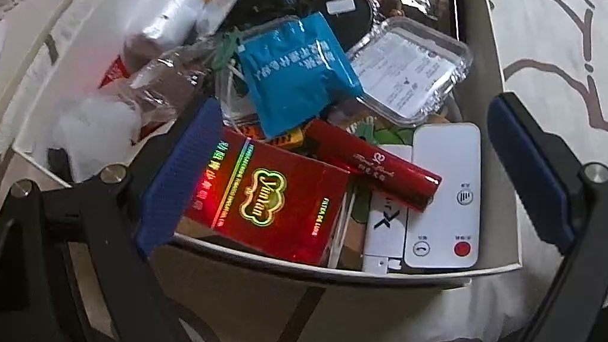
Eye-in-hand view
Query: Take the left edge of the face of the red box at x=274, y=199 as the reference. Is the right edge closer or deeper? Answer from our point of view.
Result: Closer.
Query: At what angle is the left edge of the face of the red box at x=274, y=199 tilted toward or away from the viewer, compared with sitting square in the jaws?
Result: 0°.
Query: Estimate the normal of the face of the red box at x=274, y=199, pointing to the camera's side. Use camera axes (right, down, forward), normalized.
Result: (-0.11, -0.16, -0.98)
